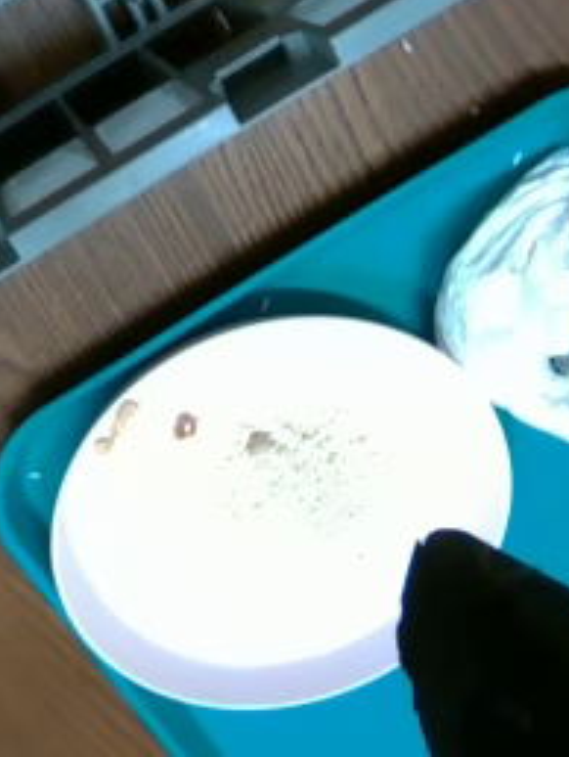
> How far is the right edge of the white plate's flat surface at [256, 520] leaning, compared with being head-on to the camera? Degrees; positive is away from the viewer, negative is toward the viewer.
21
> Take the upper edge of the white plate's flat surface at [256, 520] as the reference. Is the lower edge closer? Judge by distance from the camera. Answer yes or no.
no
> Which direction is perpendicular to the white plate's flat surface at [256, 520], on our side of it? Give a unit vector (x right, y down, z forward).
(0.33, 0.44, -0.84)
